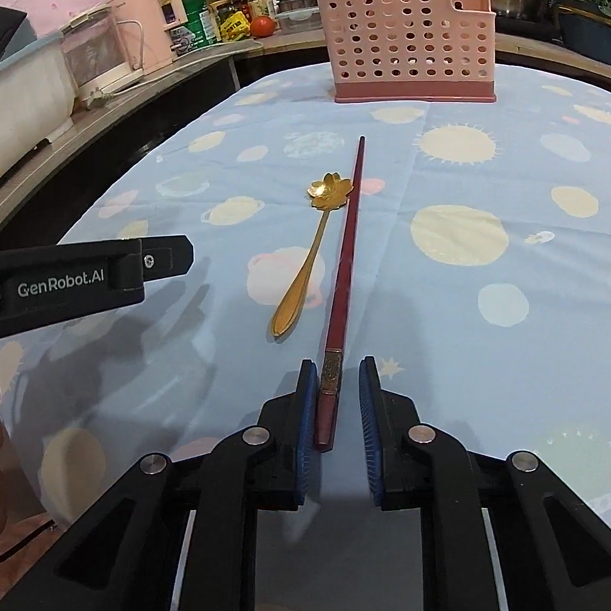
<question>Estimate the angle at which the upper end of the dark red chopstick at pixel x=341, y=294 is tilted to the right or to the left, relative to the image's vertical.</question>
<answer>Right by 7 deg.</answer>
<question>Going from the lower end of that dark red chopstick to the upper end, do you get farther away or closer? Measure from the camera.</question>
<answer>Farther away.</answer>
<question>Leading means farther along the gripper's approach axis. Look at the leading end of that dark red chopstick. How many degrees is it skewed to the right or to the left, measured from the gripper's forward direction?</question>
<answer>Right by 7 deg.</answer>
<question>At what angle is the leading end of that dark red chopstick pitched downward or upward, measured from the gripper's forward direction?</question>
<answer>Up by 34 deg.</answer>
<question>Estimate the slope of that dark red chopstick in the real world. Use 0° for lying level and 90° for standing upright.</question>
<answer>1 deg.</answer>
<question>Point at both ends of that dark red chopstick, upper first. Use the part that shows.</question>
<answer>x=362, y=136 and x=320, y=452</answer>
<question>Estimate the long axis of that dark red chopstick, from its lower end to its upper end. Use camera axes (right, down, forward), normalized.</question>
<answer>[0.17, -0.78, 0.60]</answer>
